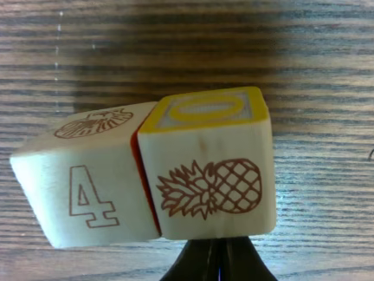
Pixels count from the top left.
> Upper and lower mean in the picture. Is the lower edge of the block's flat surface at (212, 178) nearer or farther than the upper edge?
farther
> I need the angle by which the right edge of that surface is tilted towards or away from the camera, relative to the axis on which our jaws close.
1° towards the camera
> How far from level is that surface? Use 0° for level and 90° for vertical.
1°
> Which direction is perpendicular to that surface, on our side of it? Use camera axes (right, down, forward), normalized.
[-0.13, 0.40, -0.91]
